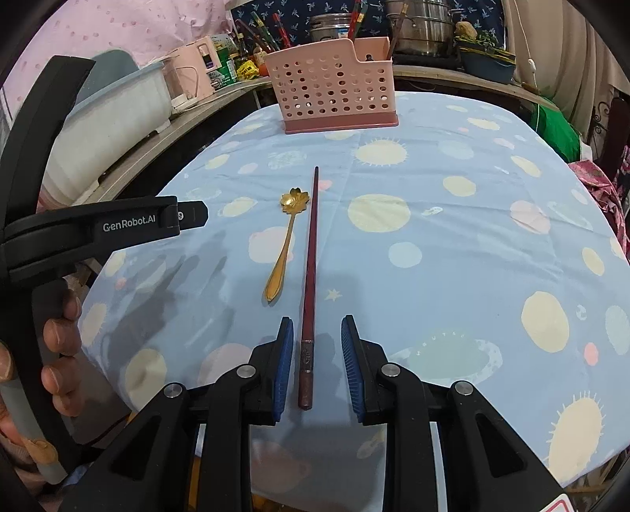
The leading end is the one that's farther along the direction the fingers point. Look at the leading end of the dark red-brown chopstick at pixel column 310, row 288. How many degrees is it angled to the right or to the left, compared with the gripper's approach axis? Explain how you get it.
Ends: upper column 316, row 166; lower column 304, row 410
Axis, lower to upper (right, down, forward): x=0.03, y=-0.75, z=0.66
Fingers: x=0.00, y=-0.22, z=0.98
Result: to the right by 2°
